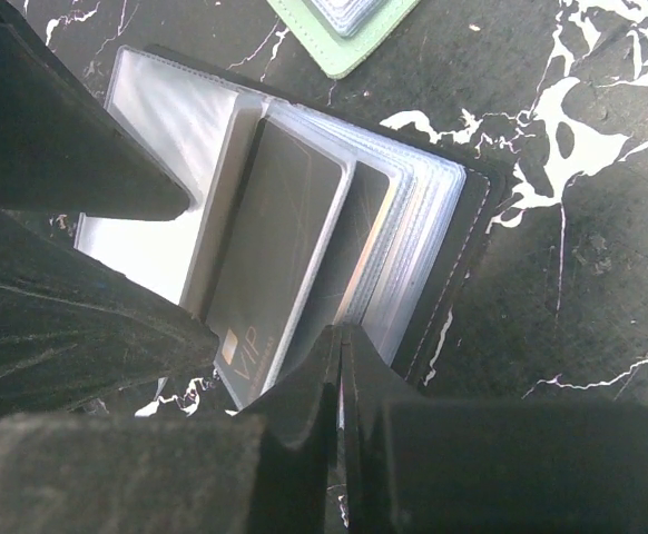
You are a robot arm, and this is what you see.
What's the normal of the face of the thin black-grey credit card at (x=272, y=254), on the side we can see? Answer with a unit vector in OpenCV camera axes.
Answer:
x=-0.76, y=-0.04, z=-0.65
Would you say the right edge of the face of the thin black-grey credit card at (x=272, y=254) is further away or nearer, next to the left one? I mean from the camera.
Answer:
nearer
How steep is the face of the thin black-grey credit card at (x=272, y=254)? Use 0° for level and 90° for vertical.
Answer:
22 degrees
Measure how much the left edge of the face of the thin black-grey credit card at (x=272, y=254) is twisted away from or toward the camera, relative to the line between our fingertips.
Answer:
away from the camera by 47 degrees
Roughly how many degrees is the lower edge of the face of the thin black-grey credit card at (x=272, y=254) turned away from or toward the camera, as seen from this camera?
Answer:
toward the camera by 6 degrees
